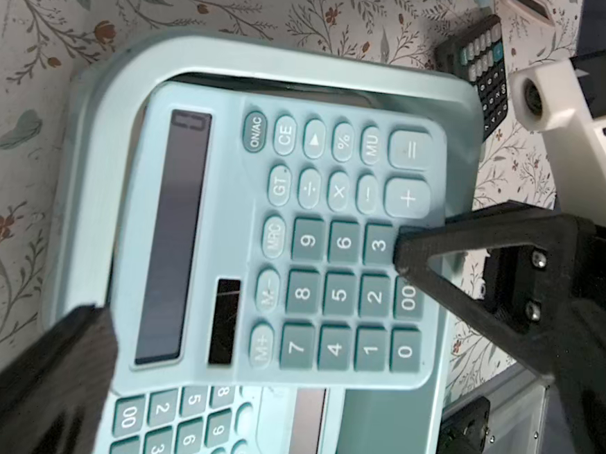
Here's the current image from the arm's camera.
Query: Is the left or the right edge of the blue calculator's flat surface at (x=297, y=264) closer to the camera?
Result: the left edge
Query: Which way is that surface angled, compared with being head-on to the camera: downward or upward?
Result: downward
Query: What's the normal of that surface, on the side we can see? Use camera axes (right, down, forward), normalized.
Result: [0.26, 0.28, -0.92]
